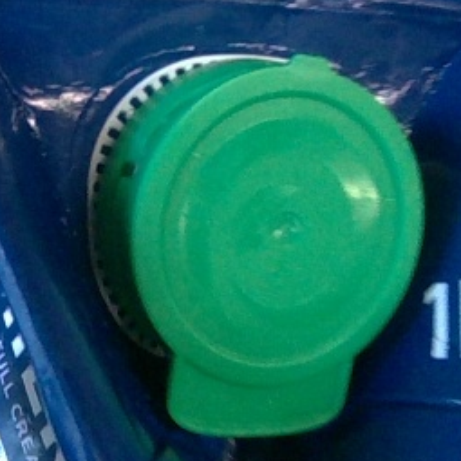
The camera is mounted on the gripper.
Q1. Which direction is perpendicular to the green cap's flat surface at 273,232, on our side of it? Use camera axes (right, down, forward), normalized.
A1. [0.41, 0.16, -0.90]

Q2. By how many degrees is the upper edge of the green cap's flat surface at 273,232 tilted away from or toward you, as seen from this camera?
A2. toward me by 11 degrees

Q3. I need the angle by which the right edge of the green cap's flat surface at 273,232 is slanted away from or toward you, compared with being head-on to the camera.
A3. away from me by 28 degrees

